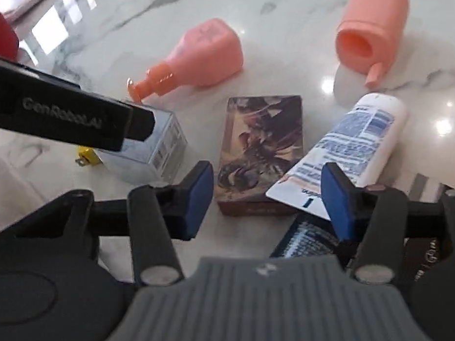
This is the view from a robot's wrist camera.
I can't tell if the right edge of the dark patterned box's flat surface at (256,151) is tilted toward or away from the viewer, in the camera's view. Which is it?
Toward
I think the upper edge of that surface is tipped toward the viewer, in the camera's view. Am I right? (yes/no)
No
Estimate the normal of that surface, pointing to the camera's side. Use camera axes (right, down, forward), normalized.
x=-0.19, y=-0.47, z=-0.86
